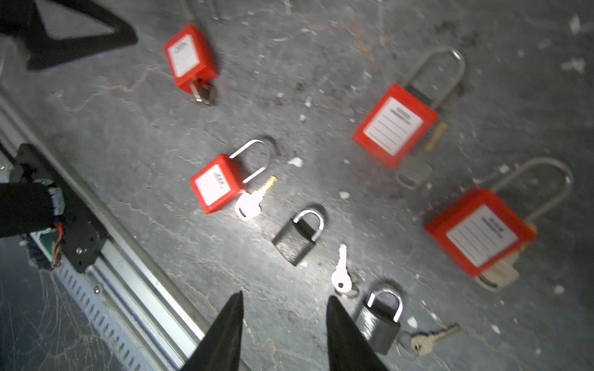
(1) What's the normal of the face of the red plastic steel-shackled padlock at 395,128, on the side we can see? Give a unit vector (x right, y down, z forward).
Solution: x=-0.24, y=0.04, z=-0.97
